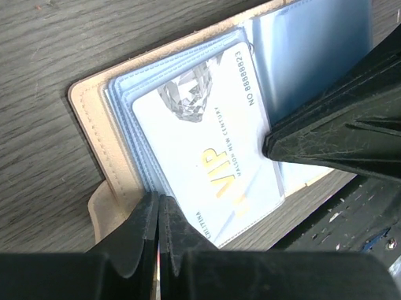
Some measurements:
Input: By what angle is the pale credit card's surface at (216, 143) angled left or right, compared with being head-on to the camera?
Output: right by 38 degrees
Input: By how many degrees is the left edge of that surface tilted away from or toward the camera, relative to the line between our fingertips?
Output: toward the camera by 28 degrees
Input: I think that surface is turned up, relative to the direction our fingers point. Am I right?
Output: yes
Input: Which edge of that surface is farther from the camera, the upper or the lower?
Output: the lower edge
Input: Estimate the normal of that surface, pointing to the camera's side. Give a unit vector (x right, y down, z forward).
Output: (0.57, 0.20, -0.80)
